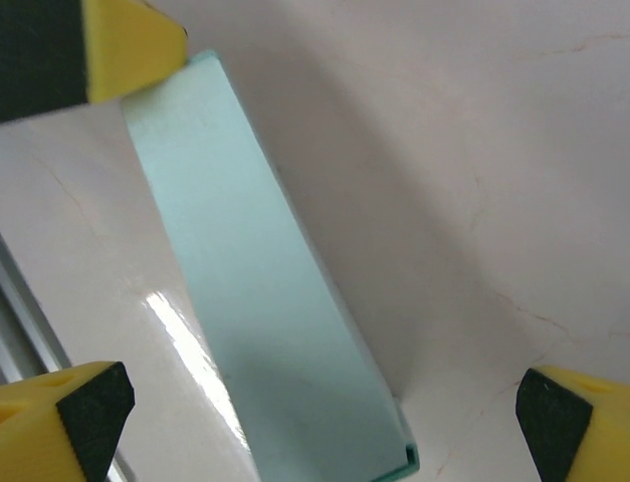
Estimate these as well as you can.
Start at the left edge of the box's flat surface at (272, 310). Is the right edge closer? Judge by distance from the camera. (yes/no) Yes
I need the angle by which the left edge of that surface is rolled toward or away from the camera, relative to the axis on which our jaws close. 9 deg away
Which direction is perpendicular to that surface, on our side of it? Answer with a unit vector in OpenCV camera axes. (-0.17, -0.22, -0.96)
